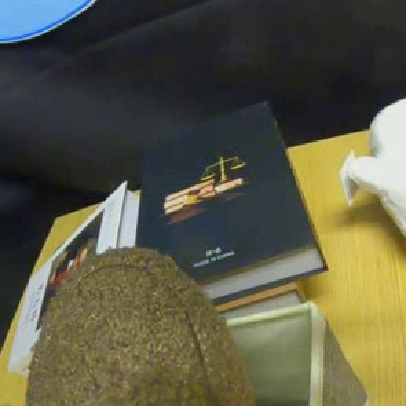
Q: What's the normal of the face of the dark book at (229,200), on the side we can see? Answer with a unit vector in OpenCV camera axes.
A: (-0.47, -0.67, -0.58)
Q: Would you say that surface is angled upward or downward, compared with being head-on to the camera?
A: upward
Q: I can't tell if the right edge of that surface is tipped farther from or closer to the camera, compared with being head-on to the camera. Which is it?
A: closer to the camera
